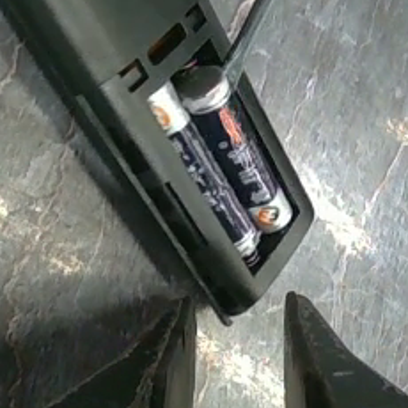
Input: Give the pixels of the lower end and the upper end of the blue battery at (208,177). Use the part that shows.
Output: (259,262) and (156,90)
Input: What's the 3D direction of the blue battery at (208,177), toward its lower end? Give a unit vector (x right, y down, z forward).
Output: [0.46, 0.74, 0.48]
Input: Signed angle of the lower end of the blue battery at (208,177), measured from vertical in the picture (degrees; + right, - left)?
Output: 31
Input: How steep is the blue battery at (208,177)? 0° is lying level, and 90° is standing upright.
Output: 1°
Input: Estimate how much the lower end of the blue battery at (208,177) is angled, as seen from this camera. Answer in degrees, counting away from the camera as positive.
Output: 28
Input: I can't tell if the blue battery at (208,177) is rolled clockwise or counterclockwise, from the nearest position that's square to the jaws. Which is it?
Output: counterclockwise
